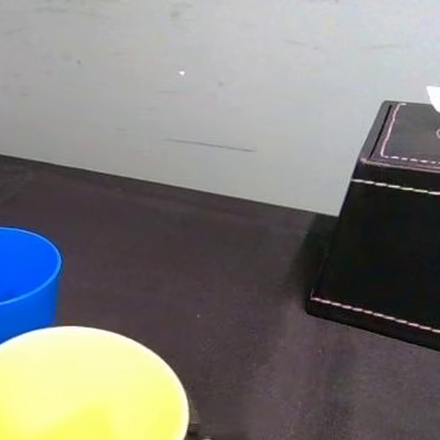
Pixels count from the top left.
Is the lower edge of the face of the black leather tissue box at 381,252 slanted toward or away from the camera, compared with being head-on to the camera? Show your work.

Normal (right, down, forward): x=-0.30, y=0.40, z=-0.87
Result: away from the camera

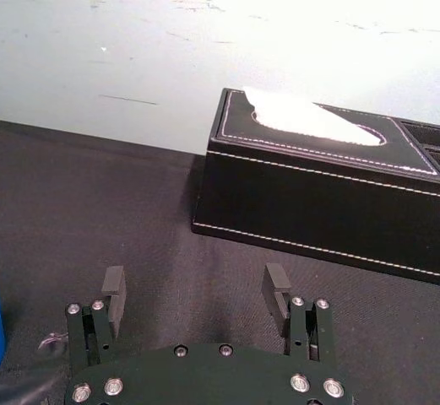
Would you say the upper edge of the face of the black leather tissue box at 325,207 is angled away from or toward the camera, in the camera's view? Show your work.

Normal (right, down, forward): x=-0.09, y=0.59, z=-0.80
Result: toward the camera

